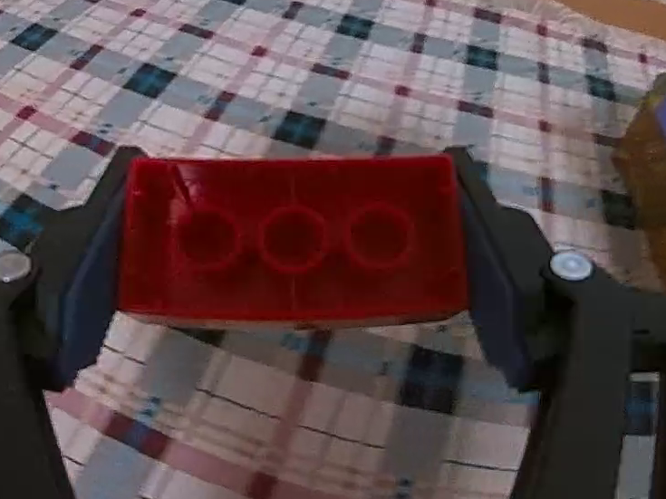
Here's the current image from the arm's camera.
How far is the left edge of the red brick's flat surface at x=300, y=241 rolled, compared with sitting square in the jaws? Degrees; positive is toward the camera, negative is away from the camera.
1
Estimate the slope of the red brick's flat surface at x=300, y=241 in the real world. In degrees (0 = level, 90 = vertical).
26°
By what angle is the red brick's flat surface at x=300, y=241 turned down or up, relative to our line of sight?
10° up
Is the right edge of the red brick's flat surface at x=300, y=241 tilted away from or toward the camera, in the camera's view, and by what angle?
3° away
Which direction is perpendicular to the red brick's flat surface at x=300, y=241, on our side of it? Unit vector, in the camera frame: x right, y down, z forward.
(0.10, -0.16, -0.98)
